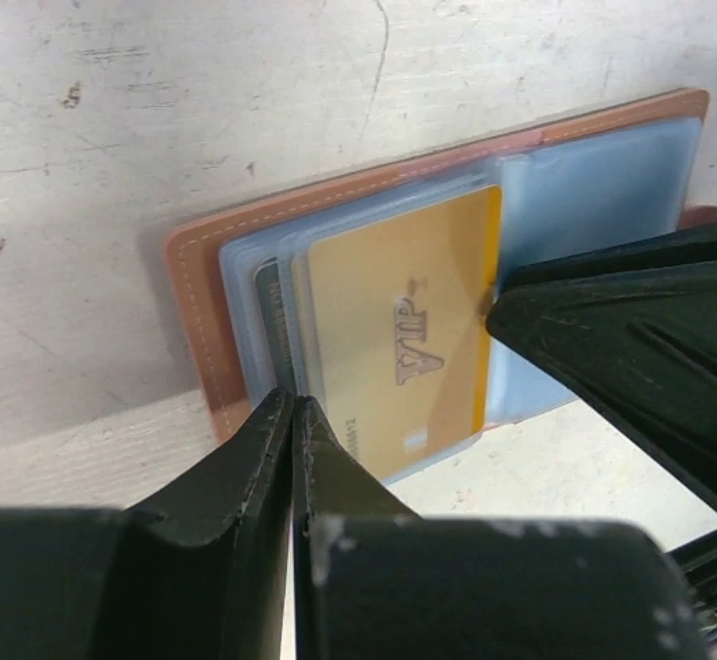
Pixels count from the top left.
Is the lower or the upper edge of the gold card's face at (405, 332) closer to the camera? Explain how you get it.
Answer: Normal (right, down, forward): (0.44, 0.44, -0.78)
Result: upper
